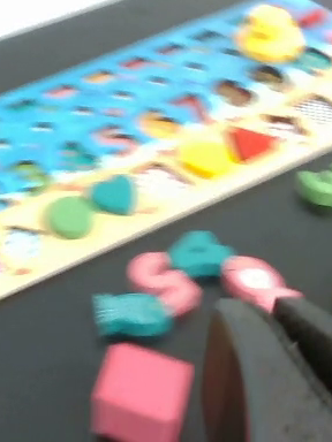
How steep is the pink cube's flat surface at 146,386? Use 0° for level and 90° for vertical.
2°
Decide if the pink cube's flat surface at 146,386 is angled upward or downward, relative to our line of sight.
upward
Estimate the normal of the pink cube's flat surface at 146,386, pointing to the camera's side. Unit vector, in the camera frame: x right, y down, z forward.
x=0.12, y=-0.72, z=-0.69
